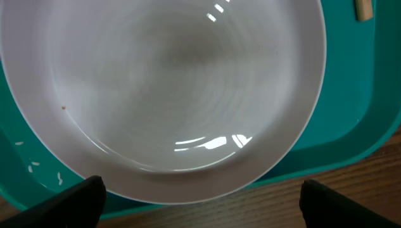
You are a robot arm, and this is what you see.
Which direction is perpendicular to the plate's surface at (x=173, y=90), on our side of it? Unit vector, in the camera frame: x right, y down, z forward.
x=0.01, y=0.35, z=-0.94
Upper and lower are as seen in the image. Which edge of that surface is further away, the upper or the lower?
Lower
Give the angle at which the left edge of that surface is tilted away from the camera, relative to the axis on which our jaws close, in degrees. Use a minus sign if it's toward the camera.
-1
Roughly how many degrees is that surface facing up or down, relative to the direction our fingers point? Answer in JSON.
{"direction": "up", "degrees": 5}
